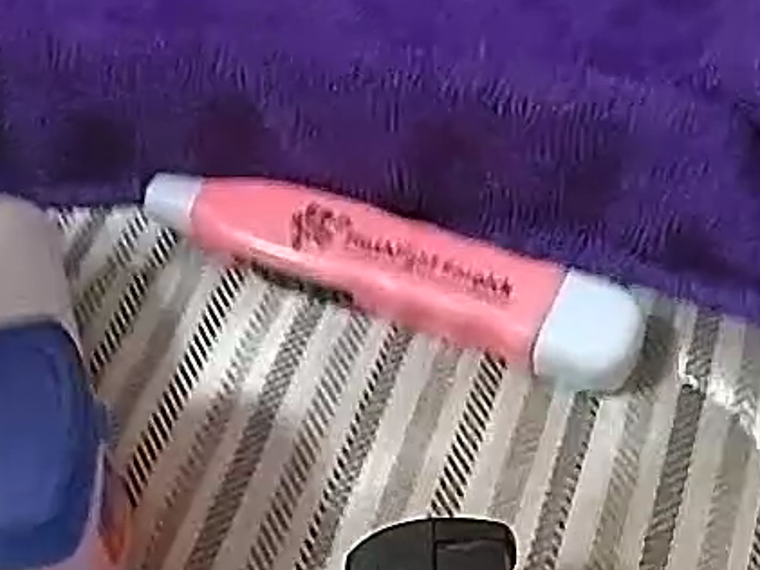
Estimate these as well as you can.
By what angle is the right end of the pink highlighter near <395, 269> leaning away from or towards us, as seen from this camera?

20 degrees towards us.

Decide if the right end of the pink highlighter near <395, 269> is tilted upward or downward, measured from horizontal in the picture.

Downward.

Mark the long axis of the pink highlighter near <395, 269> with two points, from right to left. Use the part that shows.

<639, 359> and <149, 187>

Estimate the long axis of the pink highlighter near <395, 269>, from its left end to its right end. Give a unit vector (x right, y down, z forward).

x=0.89, y=0.32, z=-0.33

